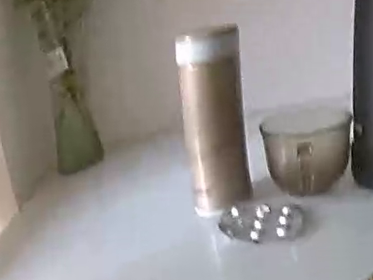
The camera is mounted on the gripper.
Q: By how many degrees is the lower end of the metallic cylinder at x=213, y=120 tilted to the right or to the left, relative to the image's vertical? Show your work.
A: Ends: lower x=226, y=212; upper x=207, y=28
Result: To the right by 6°.
